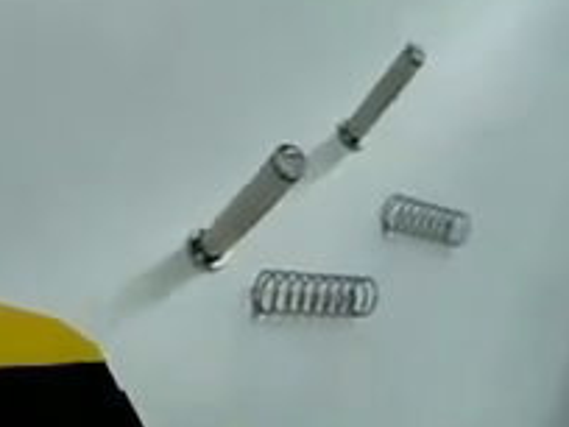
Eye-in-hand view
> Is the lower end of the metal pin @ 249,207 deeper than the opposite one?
Yes
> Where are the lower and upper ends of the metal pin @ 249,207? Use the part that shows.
194,261 and 300,149
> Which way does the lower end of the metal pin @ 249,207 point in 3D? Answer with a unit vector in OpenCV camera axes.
x=-0.52, y=0.49, z=0.70
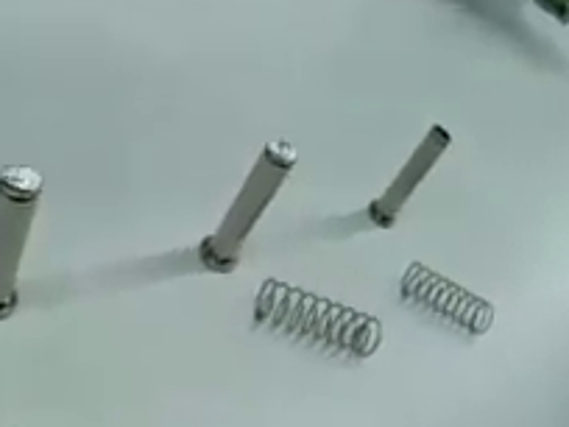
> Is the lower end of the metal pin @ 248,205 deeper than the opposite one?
Yes
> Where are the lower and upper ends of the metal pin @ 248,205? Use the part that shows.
210,268 and 285,141
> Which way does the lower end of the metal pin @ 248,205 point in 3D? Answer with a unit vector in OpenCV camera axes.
x=-0.45, y=0.66, z=0.61
